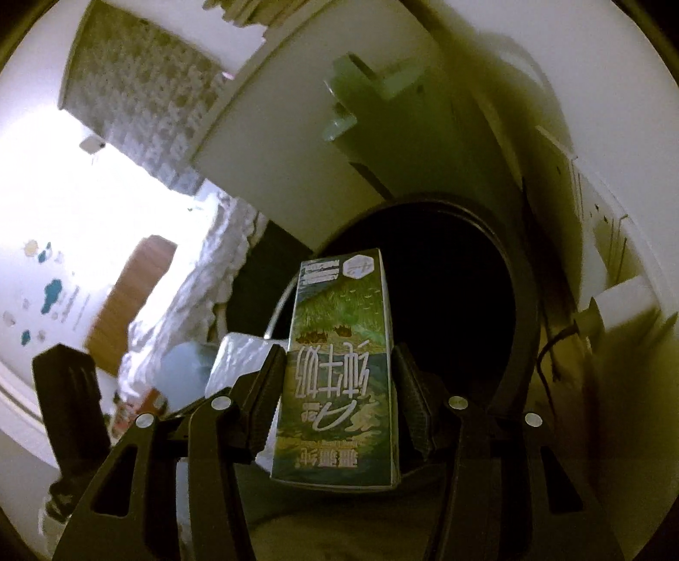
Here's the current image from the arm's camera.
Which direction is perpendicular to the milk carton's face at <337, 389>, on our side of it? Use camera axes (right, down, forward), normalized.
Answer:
x=-0.26, y=-0.63, z=-0.73
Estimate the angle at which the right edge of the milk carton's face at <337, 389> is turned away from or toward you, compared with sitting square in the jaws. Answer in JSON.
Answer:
{"direction": "toward", "degrees": 16}
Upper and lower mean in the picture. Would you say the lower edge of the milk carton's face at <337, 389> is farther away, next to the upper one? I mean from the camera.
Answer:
no
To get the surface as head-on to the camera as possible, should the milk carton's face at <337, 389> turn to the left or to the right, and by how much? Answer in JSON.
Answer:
{"turn": "right", "degrees": 16}
